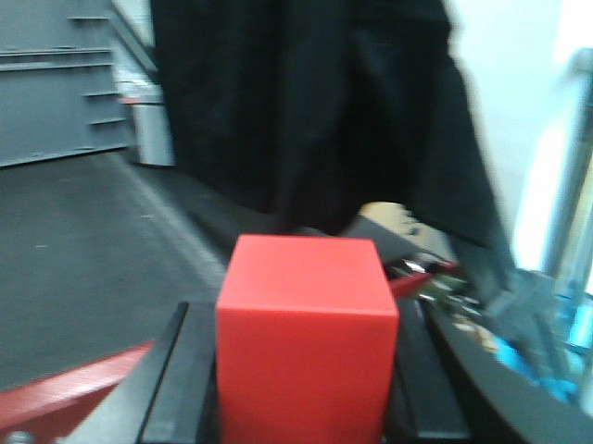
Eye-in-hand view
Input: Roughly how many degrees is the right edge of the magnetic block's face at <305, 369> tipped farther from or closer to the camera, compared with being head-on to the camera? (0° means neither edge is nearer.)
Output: farther by 2°
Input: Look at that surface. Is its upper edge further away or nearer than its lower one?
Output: nearer
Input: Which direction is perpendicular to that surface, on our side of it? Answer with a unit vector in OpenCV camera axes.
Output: [0.01, 0.35, -0.93]
